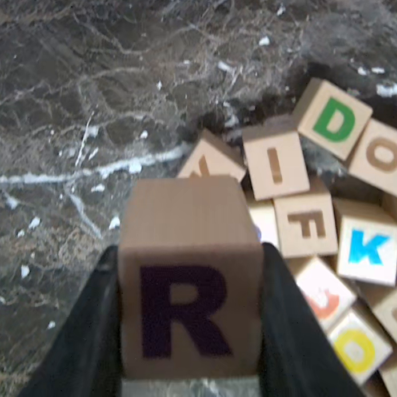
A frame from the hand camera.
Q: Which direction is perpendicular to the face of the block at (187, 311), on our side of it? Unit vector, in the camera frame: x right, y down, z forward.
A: (0.07, 0.42, -0.90)
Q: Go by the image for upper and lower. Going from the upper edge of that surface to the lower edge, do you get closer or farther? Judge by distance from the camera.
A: farther
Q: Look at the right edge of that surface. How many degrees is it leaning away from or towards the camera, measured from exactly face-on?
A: 3 degrees away
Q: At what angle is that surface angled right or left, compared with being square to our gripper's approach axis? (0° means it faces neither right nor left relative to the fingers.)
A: 2 degrees right
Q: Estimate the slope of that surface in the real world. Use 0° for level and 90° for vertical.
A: 11 degrees
